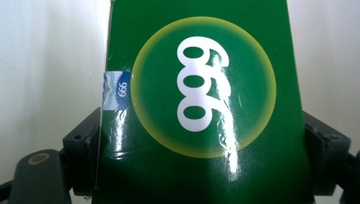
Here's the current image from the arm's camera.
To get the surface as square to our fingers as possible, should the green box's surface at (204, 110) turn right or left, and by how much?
turn it 1° left
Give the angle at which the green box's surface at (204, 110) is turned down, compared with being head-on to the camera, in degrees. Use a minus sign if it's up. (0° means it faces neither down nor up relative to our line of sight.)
-6
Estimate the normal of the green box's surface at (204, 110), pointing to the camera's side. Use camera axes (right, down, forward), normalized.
(0.02, -0.15, -0.99)
